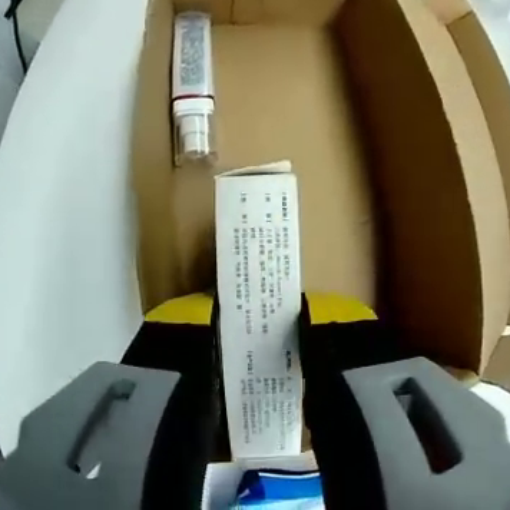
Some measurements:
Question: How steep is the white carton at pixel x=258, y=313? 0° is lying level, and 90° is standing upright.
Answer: 2°

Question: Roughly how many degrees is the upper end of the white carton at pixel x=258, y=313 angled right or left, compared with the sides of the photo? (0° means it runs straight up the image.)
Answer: 1° left

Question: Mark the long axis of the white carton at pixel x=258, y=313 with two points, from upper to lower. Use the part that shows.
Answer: x=255, y=162 and x=262, y=459

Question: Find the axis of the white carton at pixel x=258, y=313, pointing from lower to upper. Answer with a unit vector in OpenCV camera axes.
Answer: x=-0.02, y=-1.00, z=-0.03

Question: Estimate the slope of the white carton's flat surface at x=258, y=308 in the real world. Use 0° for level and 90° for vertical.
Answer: 3°

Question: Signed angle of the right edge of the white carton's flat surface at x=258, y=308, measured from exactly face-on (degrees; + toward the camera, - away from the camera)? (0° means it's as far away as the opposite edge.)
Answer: -4

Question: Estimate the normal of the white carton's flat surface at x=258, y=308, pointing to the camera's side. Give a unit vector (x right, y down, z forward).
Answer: x=0.05, y=0.03, z=-1.00

